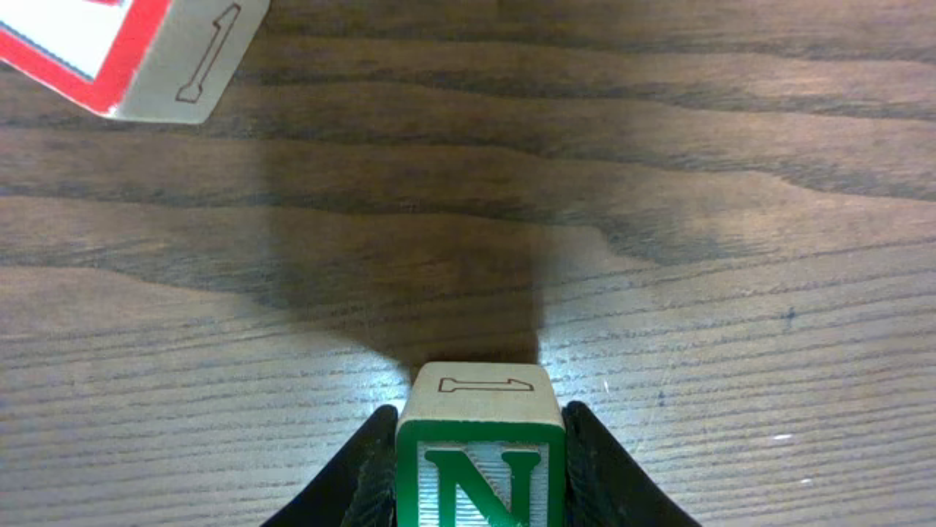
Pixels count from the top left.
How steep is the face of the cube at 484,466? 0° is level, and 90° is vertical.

12 degrees

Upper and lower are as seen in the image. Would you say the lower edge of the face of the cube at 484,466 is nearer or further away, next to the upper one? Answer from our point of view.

further away

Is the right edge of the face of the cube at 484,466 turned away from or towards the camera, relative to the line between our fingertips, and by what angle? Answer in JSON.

{"direction": "none", "degrees": 0}

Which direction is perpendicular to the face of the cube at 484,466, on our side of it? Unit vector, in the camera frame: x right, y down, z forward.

[-0.01, 0.07, -1.00]

